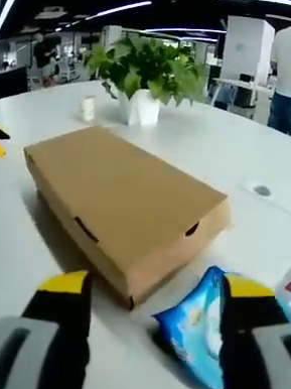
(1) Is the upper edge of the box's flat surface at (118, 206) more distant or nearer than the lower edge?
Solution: more distant
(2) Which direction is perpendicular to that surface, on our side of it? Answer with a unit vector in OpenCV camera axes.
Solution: x=0.04, y=-0.77, z=-0.64
